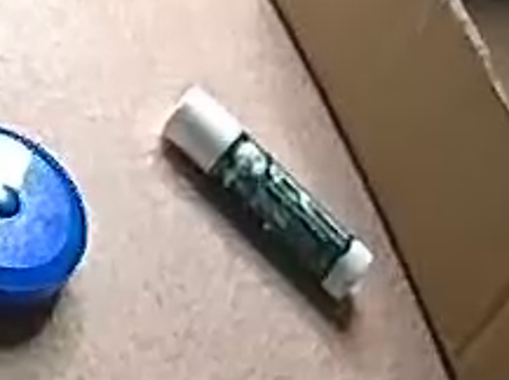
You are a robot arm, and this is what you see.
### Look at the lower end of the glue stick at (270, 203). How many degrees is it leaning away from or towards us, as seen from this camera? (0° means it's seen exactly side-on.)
Away by 1°.

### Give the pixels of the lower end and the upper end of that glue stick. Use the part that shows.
(363, 303) and (173, 105)

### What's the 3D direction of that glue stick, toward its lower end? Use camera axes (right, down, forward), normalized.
x=0.73, y=0.69, z=0.00

